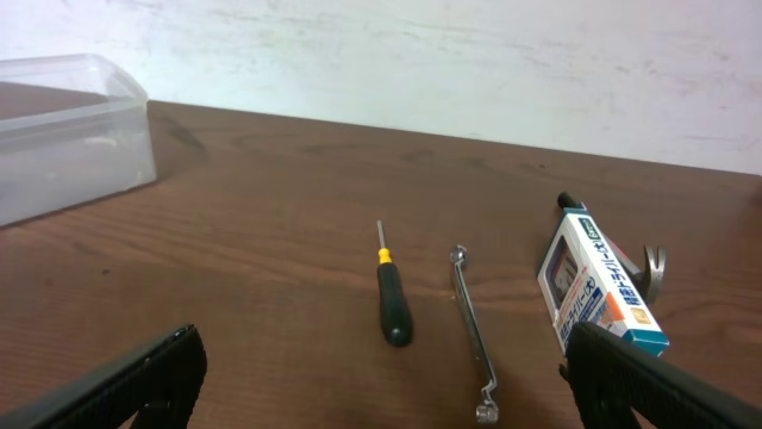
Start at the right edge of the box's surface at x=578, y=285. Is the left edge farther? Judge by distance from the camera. yes
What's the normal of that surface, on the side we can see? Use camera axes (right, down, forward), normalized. (-0.99, -0.10, 0.00)
